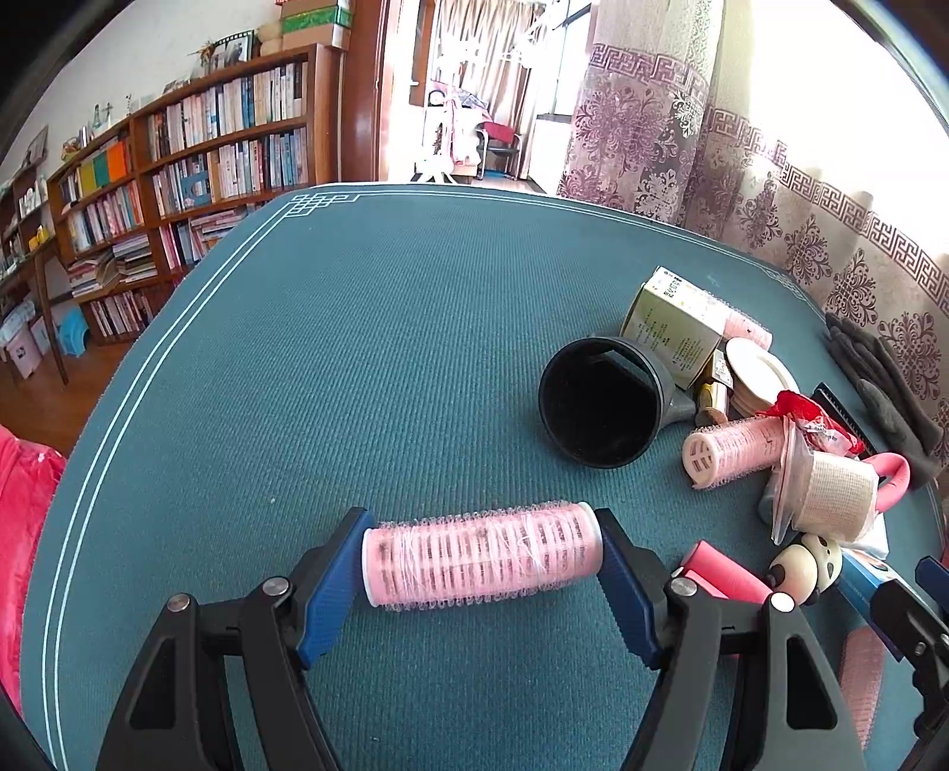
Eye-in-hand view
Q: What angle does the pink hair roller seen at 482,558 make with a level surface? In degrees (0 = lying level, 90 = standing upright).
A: 6 deg
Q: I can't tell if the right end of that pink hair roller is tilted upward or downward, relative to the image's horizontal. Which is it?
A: Up
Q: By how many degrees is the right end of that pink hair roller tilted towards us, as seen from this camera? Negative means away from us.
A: -4
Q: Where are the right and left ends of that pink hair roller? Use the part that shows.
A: 601,533 and 362,573
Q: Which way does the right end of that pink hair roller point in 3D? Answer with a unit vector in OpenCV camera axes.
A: (0.99, -0.13, 0.11)
